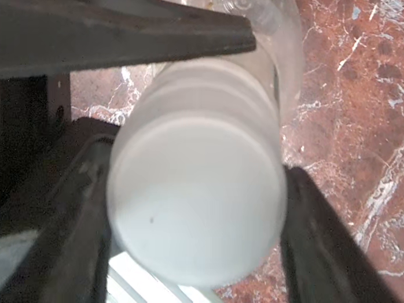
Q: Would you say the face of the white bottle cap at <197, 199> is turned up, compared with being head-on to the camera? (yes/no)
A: no
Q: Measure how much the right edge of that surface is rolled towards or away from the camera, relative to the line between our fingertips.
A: 1° towards the camera
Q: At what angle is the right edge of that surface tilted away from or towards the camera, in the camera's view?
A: 1° towards the camera
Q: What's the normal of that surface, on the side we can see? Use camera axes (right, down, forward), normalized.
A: x=-0.01, y=0.49, z=-0.87
